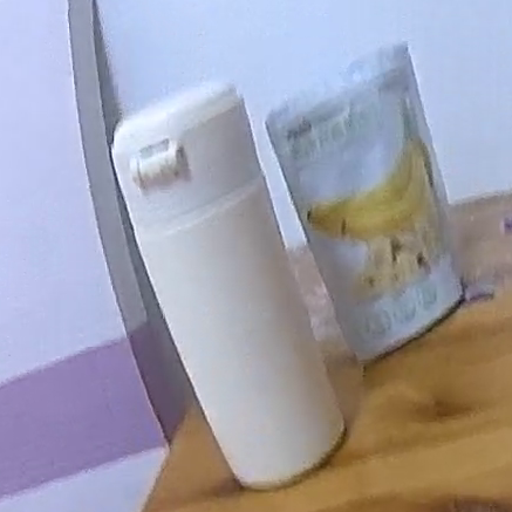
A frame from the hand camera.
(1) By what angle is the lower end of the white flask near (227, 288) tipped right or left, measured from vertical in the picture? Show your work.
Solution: Ends: lower (299, 475); upper (173, 95)
Result: right by 18 deg
